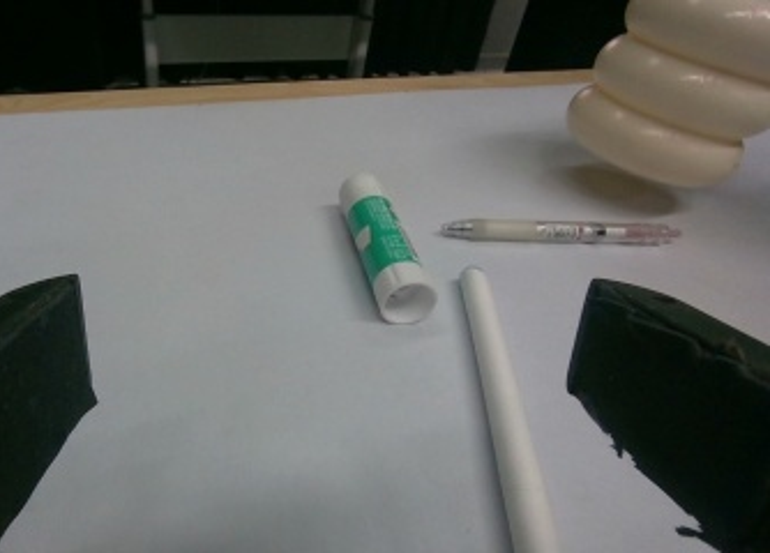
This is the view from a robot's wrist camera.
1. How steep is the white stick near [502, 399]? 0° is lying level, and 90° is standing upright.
0°.
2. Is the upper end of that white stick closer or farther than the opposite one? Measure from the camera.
Farther.
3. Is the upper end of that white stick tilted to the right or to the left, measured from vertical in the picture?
Left.
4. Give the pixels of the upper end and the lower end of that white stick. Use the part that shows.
[470, 267] and [537, 552]
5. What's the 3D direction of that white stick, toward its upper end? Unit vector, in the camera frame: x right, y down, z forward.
(-0.01, -0.62, 0.78)
